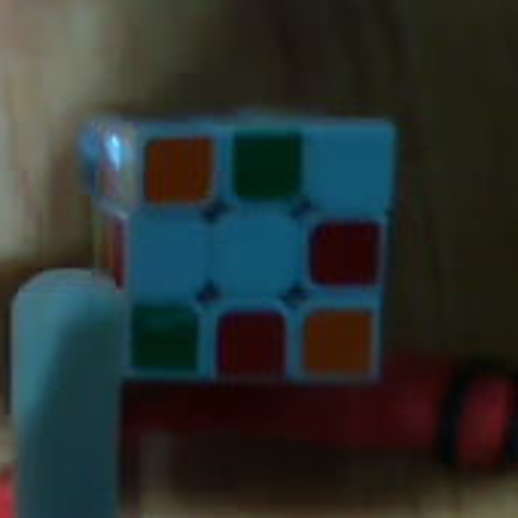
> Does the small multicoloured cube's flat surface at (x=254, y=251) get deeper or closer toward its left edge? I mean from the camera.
closer
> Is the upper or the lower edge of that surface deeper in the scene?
the lower edge
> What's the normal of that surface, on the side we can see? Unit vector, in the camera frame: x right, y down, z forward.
[0.26, 0.16, -0.95]
